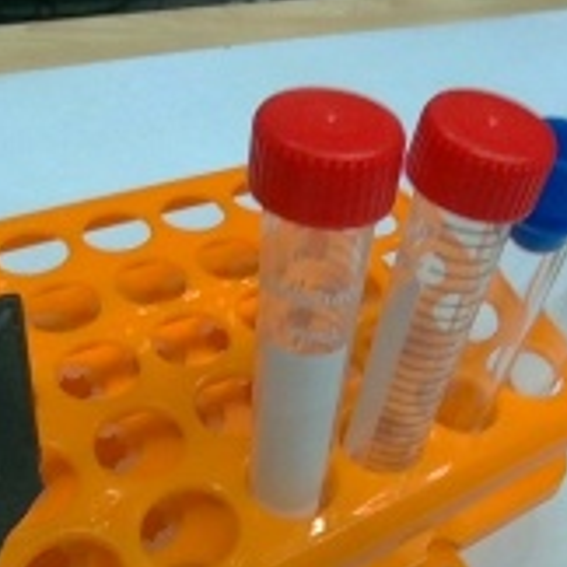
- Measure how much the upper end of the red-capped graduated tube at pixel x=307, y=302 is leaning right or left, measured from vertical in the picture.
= 6 deg right
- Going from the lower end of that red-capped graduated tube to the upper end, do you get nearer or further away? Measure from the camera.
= nearer
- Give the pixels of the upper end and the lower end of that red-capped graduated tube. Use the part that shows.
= x=331, y=89 and x=284, y=515
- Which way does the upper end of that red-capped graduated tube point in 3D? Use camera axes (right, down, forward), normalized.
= x=0.05, y=-0.70, z=-0.72
